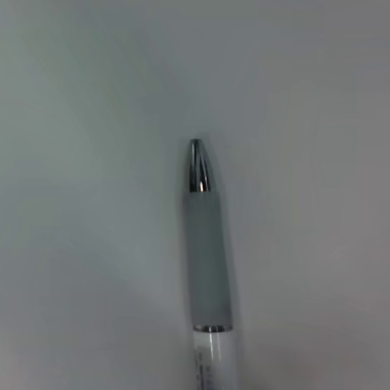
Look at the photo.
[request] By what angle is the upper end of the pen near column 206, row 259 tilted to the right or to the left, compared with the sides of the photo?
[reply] 5° left.
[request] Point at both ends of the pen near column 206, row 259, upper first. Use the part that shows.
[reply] column 196, row 139 and column 218, row 389
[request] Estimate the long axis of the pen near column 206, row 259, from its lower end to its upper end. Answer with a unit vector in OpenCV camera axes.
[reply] [-0.07, -0.99, 0.10]
